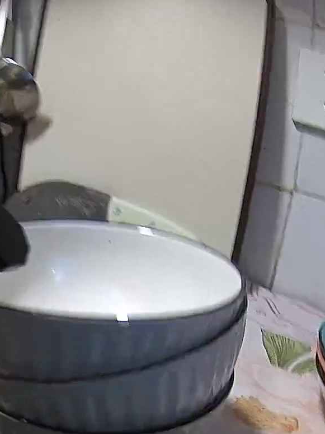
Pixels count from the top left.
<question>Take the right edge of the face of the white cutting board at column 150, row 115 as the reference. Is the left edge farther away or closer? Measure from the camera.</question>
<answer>farther away</answer>
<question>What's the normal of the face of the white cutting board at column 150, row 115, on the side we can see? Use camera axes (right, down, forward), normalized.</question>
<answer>x=-0.27, y=-0.03, z=-0.96</answer>
